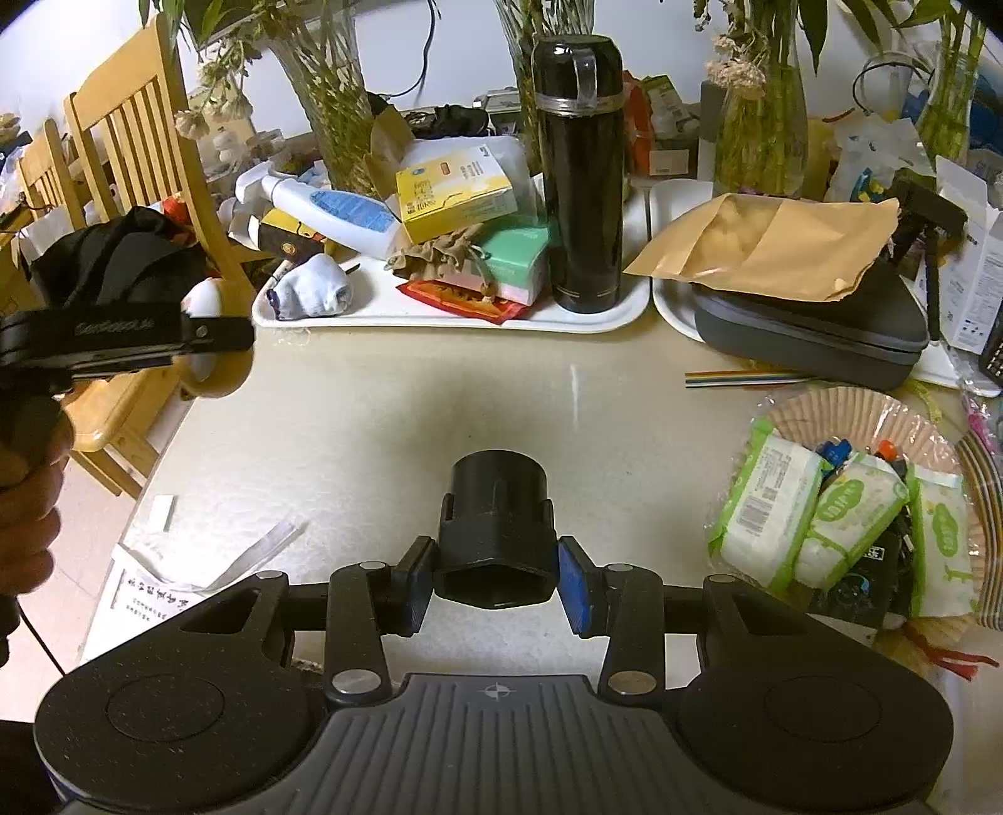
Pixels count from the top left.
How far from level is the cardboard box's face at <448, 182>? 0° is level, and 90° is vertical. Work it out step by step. Normal (right, down, forward): (-0.22, -0.53, -0.82)
Up: (-0.14, -0.59, -0.80)
Result: 6 degrees.
